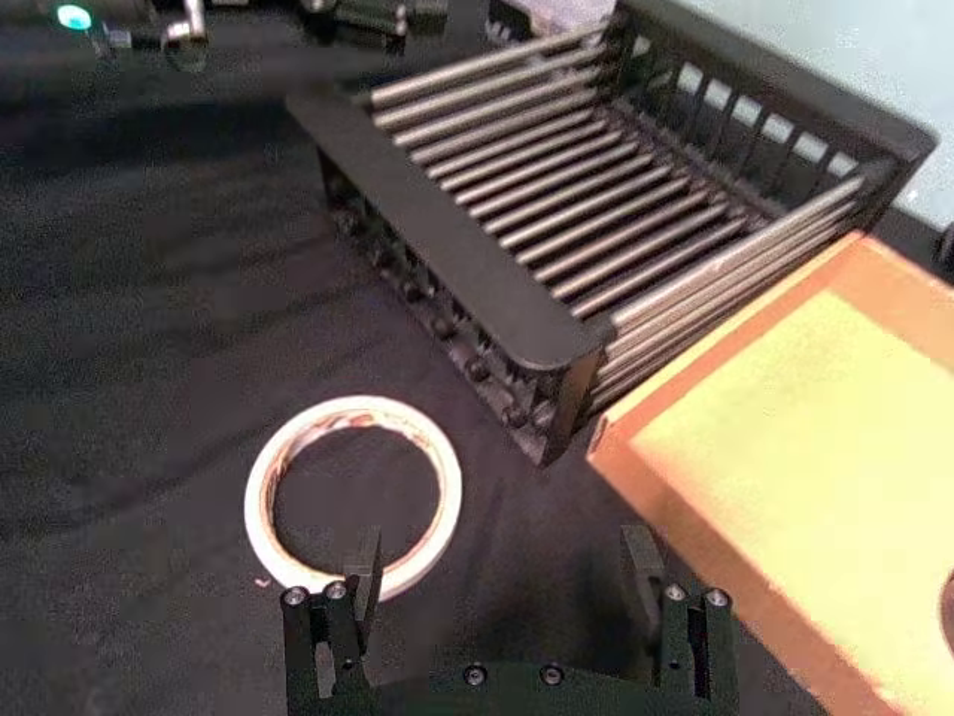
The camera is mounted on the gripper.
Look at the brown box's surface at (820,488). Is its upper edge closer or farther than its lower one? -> farther
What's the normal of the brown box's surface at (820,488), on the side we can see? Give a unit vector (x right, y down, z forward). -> x=0.02, y=-0.60, z=-0.80
